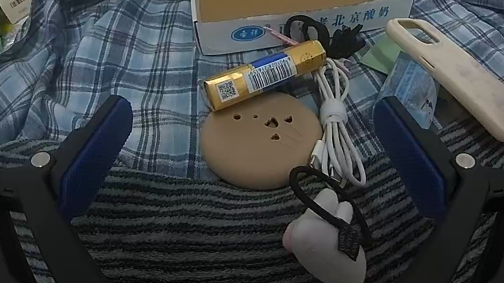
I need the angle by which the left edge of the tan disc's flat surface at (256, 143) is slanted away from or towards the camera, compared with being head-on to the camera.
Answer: 2° away
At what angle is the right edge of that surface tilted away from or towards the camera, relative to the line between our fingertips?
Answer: 3° towards
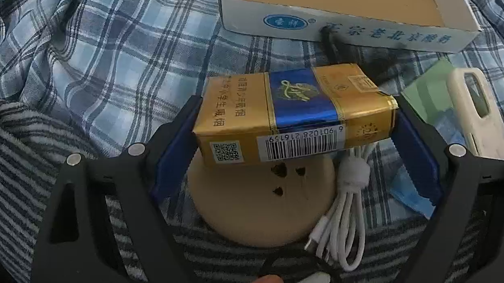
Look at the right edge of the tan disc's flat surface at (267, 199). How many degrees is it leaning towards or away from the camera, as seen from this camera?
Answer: 5° away
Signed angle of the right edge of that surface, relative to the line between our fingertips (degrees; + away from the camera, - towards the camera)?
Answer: 11
